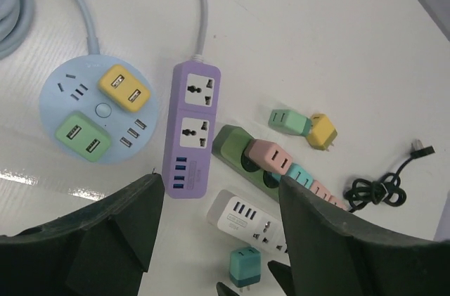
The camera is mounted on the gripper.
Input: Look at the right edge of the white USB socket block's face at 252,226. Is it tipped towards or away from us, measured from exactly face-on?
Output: away from us
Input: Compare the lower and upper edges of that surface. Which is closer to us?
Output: the upper edge
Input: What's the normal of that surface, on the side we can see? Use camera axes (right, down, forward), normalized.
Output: (0.47, 0.11, -0.88)
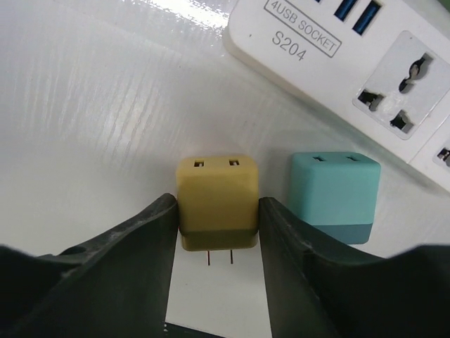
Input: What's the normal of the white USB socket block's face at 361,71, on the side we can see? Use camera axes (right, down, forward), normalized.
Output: (0.06, 0.33, -0.94)
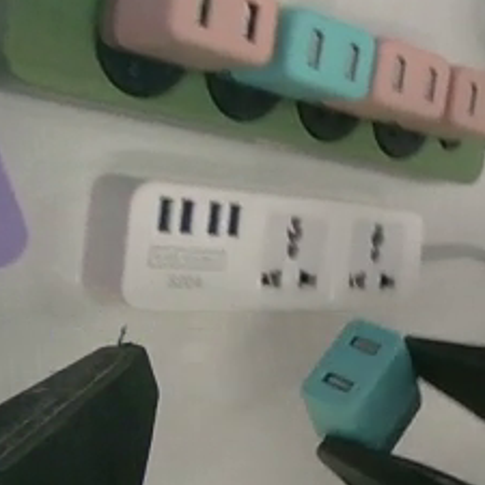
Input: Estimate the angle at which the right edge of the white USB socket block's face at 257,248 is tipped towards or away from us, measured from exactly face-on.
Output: away from us by 36°
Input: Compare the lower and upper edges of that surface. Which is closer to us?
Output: the upper edge
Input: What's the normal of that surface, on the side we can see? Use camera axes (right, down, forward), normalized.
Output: (0.57, 0.12, -0.81)
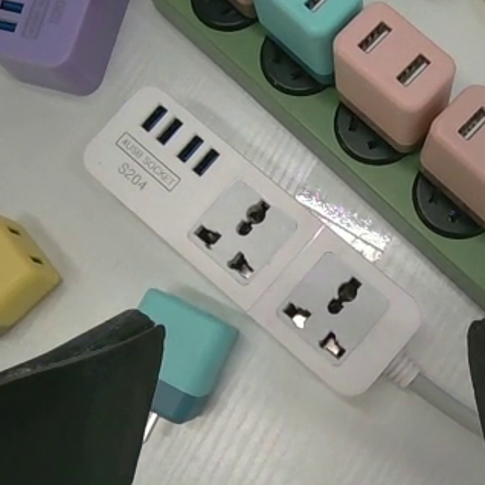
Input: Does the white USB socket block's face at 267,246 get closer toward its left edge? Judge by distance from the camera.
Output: no
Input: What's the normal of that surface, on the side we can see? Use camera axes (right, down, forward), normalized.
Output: (-0.21, -0.18, -0.96)
